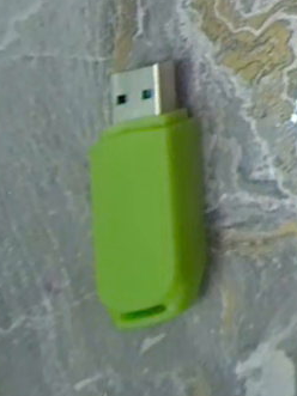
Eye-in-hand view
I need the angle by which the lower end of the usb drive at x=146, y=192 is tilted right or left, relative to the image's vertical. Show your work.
Ends: lower x=150, y=326; upper x=142, y=66
Result: right by 2 deg
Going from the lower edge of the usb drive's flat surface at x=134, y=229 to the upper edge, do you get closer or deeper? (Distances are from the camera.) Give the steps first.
Normal (right, down, forward): x=-0.68, y=0.21, z=-0.70
Result: closer
